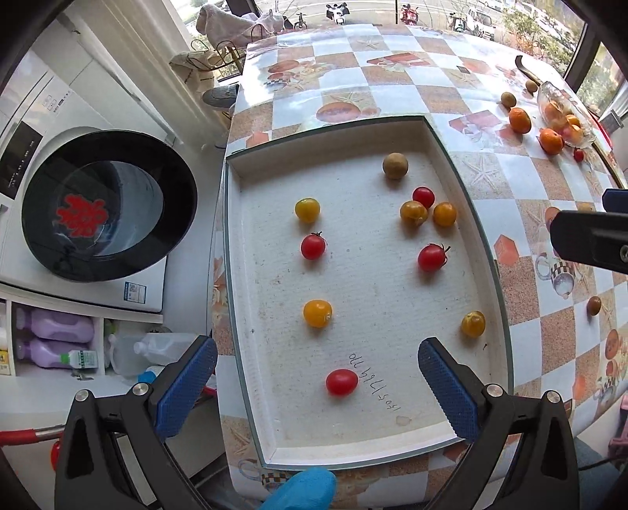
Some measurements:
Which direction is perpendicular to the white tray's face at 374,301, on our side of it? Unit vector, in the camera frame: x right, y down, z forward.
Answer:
(-0.18, -0.28, -0.94)
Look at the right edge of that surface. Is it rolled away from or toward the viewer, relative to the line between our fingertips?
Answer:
Toward
